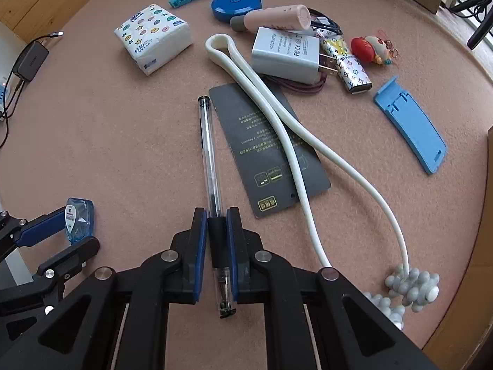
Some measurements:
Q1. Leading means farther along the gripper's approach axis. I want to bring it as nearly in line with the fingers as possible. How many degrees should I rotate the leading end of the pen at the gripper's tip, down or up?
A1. Turn it down by 55°

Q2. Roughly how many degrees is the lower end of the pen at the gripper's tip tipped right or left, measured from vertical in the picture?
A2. Right by 6°

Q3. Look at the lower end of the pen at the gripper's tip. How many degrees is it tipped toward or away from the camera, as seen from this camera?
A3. Toward by 9°

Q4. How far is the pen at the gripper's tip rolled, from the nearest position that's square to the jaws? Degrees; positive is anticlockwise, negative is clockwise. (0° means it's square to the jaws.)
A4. 7

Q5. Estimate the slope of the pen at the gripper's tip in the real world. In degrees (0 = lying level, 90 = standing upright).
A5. 2°

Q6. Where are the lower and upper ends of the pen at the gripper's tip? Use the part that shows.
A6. (227, 317) and (203, 96)

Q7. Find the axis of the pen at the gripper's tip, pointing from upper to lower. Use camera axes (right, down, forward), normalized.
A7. (0.14, 0.97, -0.21)

